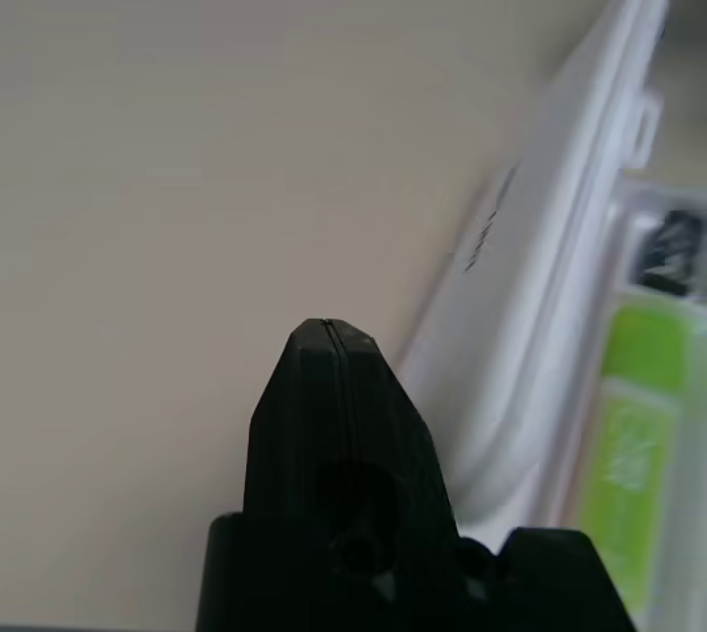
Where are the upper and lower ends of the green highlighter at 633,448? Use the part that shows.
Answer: 654,296 and 612,610
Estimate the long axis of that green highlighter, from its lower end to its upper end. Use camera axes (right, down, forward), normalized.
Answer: [0.38, -0.75, 0.54]
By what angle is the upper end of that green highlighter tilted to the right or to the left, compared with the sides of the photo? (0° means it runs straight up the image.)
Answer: 8° right.
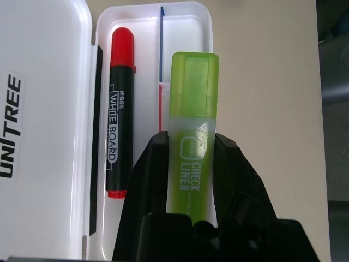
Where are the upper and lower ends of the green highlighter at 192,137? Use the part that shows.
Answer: 196,52 and 188,223
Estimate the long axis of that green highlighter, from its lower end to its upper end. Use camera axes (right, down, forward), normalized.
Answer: [0.04, -1.00, -0.02]
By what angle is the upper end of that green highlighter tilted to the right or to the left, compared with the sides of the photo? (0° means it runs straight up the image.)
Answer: 3° right.
